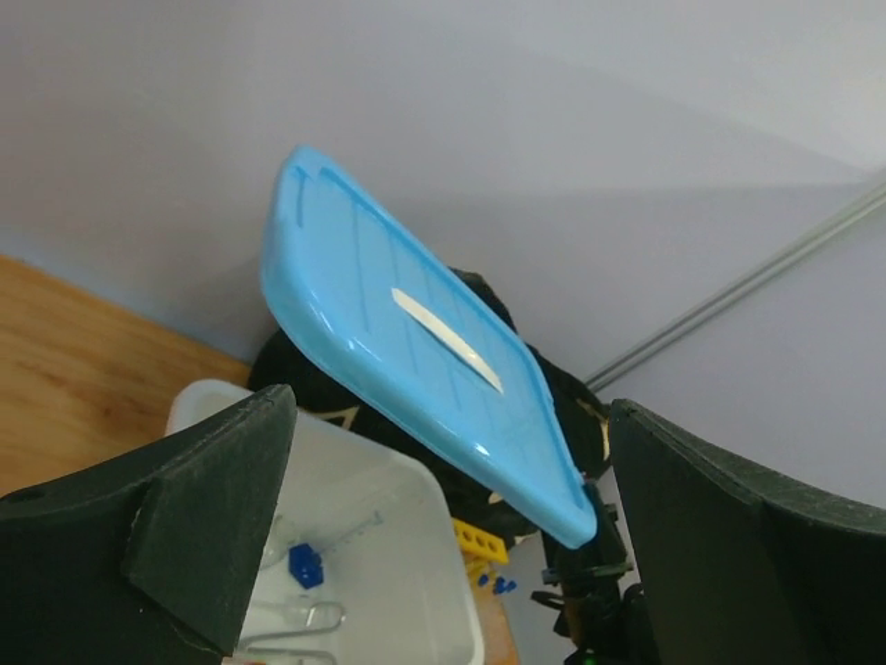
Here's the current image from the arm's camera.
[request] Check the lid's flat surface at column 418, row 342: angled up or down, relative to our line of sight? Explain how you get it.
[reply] Normal (right, down, forward): (0.77, -0.57, -0.29)
Result: up
